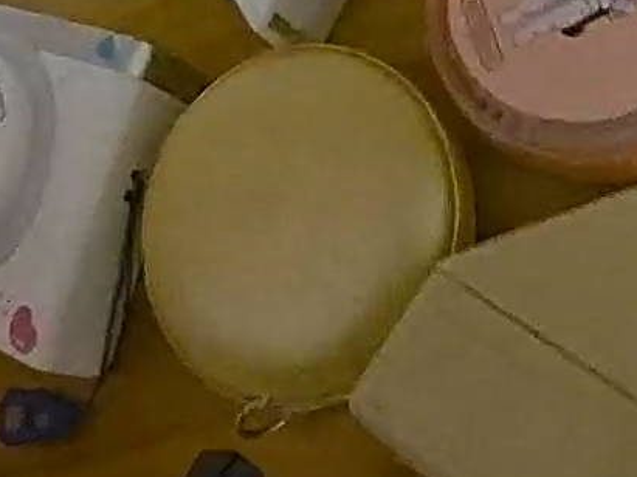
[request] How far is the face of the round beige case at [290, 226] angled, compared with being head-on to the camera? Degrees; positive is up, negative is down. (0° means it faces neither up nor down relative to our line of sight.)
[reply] 10
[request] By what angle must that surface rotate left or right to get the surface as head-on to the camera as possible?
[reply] turn it right by 28 deg
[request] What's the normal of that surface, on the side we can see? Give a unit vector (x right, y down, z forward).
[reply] [-0.43, -0.15, -0.89]
